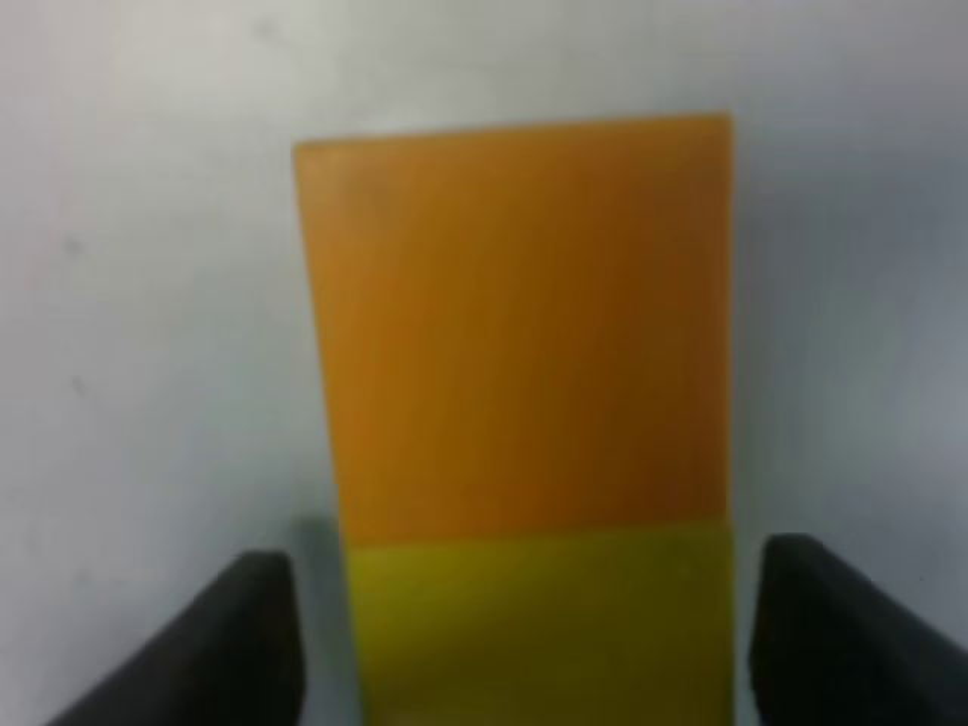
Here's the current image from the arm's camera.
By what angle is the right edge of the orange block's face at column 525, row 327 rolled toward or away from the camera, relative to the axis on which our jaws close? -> 2° away from the camera
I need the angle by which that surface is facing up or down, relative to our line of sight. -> 12° down
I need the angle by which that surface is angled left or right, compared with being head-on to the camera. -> 6° right
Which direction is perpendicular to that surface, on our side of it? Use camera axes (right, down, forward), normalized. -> x=0.06, y=0.25, z=-0.97
